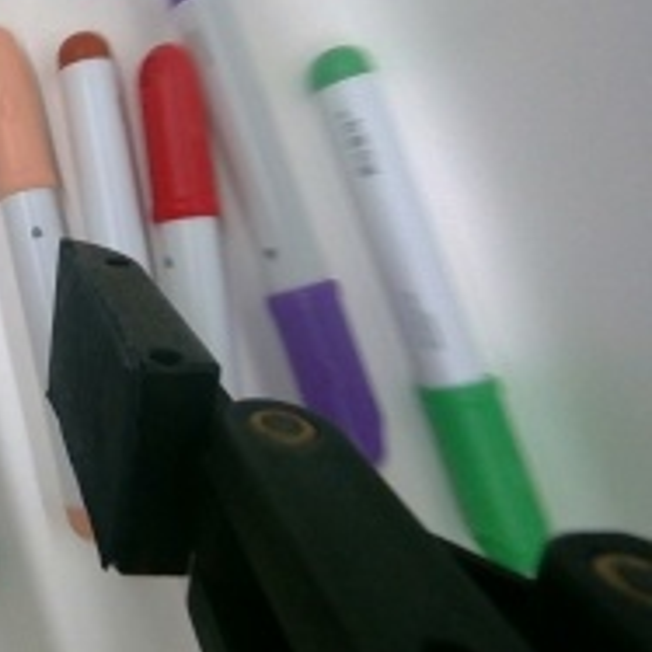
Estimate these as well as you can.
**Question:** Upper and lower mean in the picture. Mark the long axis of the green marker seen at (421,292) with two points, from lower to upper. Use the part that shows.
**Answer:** (523,573) and (333,49)

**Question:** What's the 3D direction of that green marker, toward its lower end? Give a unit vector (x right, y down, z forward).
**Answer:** (0.27, 0.96, 0.09)

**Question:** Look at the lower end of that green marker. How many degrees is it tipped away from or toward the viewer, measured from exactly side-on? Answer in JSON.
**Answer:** {"direction": "away", "degrees": 5}

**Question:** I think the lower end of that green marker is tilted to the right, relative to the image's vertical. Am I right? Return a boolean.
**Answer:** True

